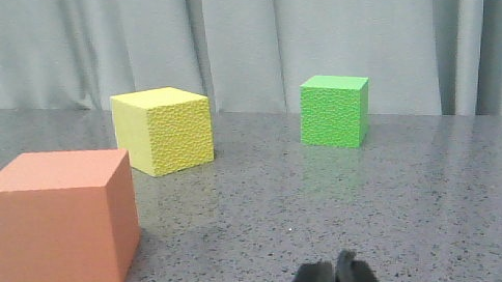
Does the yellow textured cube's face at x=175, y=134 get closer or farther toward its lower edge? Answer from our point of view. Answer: farther
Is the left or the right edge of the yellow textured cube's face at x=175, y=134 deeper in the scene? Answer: right
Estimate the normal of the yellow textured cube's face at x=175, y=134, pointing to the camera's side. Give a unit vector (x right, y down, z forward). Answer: (0.62, 0.21, -0.75)
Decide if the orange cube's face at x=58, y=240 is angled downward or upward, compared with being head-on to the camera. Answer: down
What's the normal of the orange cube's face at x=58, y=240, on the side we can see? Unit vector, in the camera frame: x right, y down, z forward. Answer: (0.05, 0.31, -0.95)
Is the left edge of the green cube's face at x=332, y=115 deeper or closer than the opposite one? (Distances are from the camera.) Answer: deeper
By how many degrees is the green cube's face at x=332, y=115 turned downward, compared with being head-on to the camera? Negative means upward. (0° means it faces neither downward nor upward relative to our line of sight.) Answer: 15
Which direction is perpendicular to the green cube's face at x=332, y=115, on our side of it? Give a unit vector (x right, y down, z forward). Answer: (-0.34, 0.31, -0.89)
